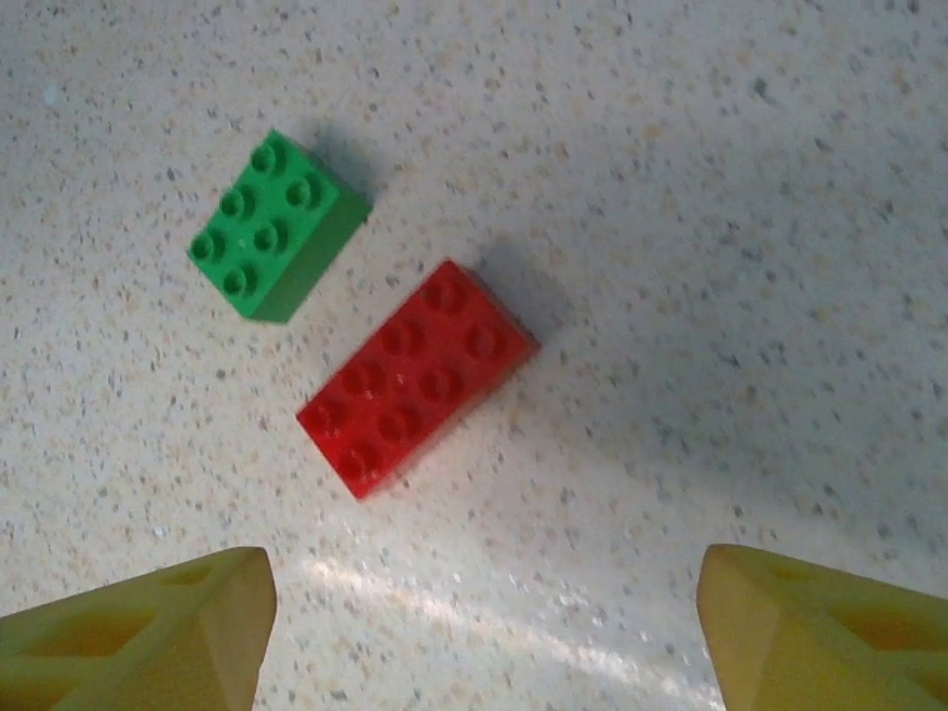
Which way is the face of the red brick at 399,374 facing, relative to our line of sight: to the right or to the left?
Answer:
left
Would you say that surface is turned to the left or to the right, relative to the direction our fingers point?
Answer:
left
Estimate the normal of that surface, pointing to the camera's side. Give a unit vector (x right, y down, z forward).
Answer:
(-0.28, 0.00, -0.96)
